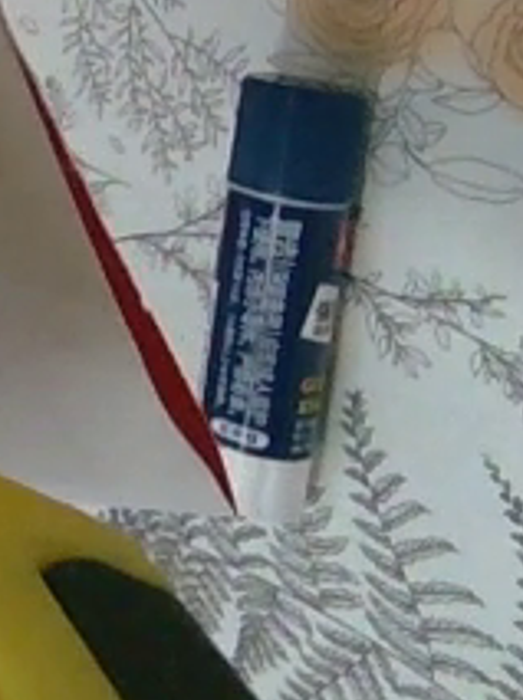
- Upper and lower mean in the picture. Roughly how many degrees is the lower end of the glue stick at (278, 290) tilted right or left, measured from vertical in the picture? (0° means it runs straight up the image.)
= Left by 7 degrees.
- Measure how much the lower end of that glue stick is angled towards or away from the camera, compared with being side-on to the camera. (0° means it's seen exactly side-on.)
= Away by 14 degrees.
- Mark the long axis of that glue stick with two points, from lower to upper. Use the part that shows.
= (250, 518) and (305, 74)
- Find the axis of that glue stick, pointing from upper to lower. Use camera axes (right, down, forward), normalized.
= (-0.17, 0.95, 0.27)
